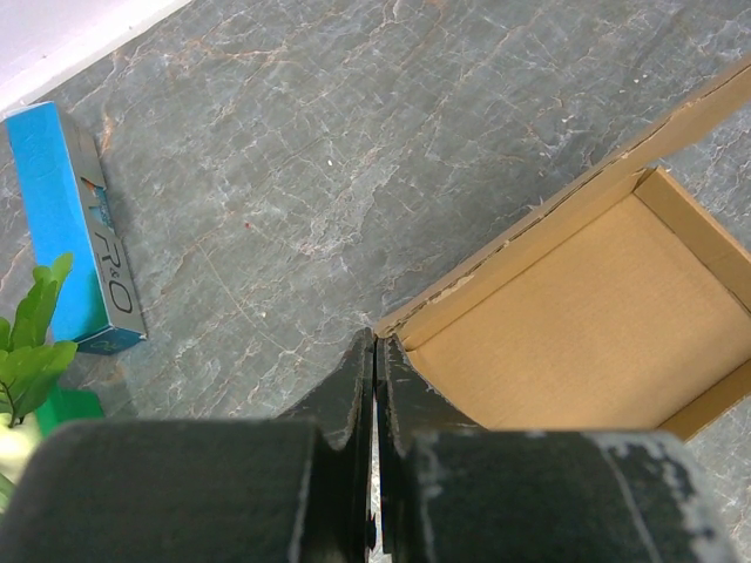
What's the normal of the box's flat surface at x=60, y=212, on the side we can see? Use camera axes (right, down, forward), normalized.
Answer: (-0.03, -0.24, -0.97)
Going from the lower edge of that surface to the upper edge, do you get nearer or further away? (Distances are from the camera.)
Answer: further away
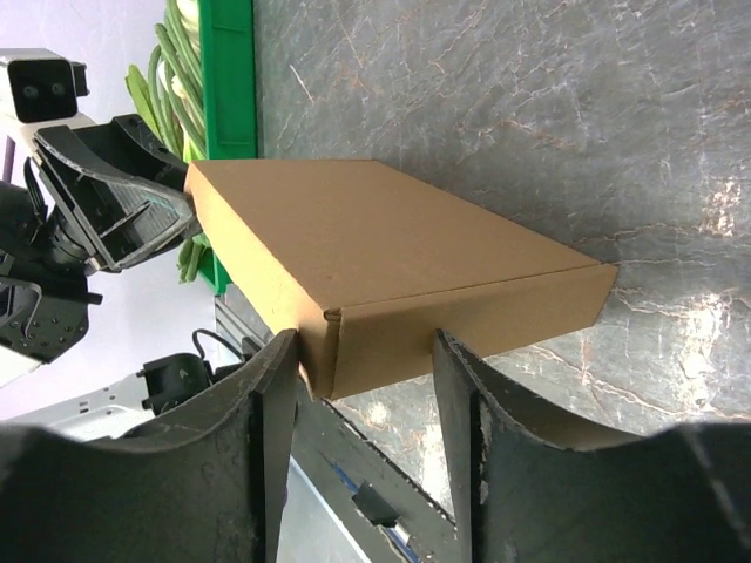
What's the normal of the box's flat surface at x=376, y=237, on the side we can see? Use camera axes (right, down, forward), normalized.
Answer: (0.14, -0.89, -0.43)
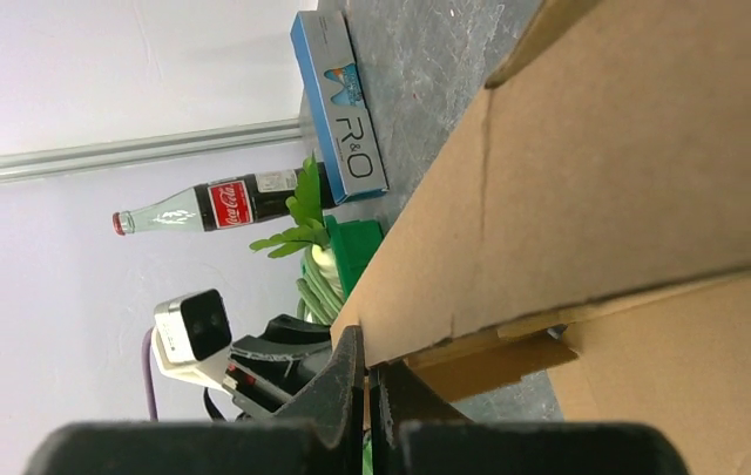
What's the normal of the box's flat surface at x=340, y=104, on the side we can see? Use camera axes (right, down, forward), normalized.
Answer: (0.41, -0.18, -0.89)
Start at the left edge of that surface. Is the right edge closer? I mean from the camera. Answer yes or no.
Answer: no
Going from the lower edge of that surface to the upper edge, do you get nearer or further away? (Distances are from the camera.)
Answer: further away
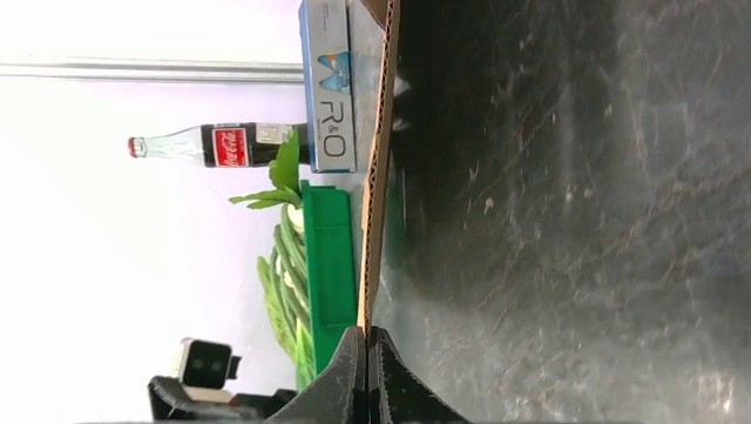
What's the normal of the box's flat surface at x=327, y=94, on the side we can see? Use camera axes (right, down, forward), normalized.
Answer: (0.38, -0.01, -0.92)
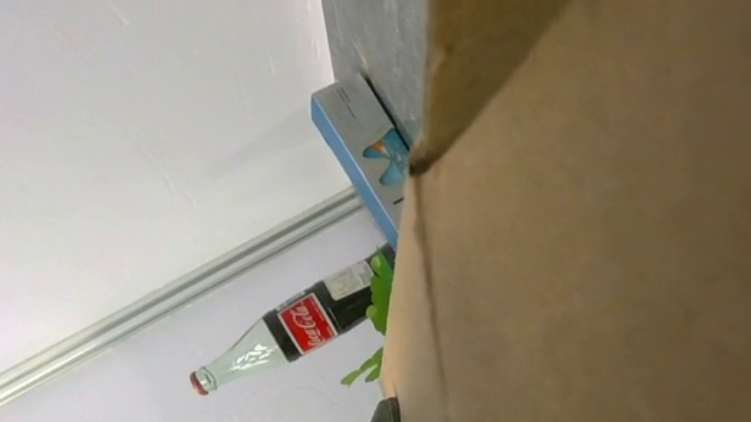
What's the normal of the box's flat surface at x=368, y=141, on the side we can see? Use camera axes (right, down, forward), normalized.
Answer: (0.17, -0.37, -0.91)
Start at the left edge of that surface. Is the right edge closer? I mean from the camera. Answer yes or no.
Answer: no
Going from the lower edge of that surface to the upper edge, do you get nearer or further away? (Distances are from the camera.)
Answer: further away
